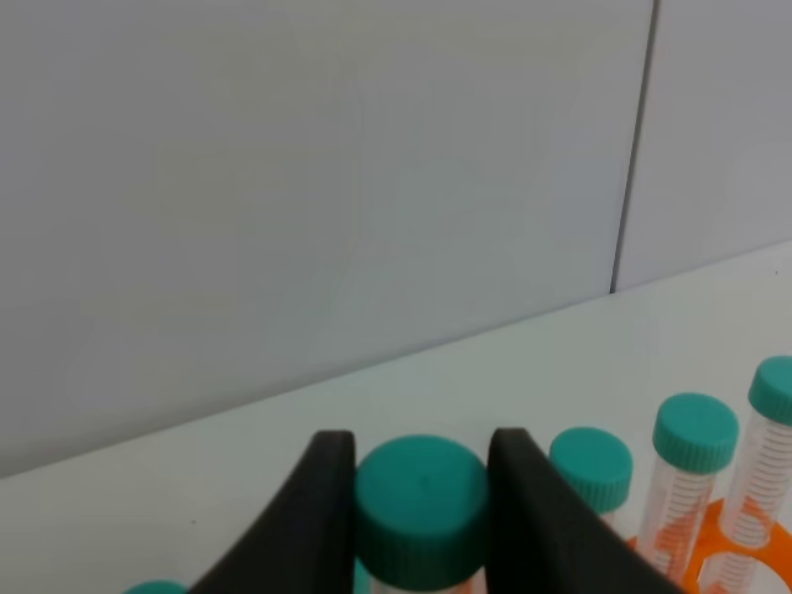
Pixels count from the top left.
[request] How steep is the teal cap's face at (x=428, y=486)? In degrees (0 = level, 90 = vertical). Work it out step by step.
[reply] Normal (right, down, forward): [0.04, -0.89, -0.45]
Up: [0.00, -0.86, -0.50]
Result: 4 degrees
